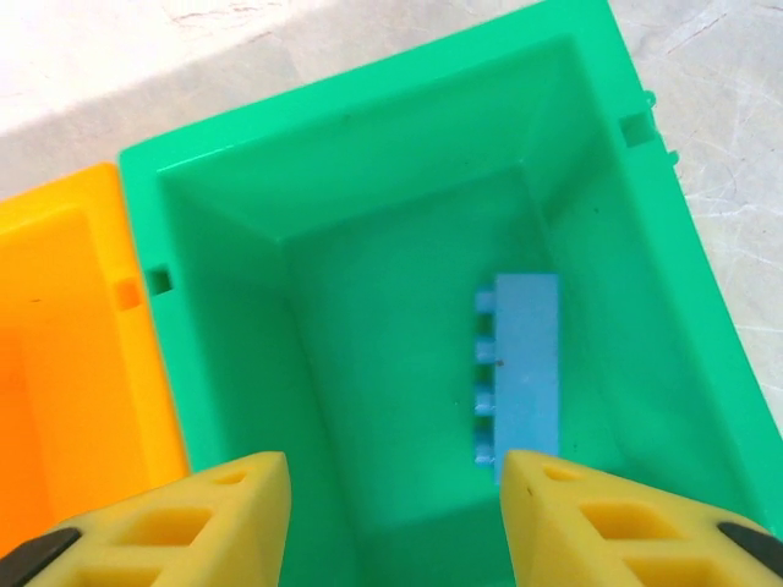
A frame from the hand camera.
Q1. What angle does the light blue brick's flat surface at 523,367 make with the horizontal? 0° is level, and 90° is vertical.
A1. 2°.

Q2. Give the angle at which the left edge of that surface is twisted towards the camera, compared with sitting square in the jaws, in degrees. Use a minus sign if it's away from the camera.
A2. -5

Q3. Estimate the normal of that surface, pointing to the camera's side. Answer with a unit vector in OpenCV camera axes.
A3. [-0.09, -0.09, -0.99]

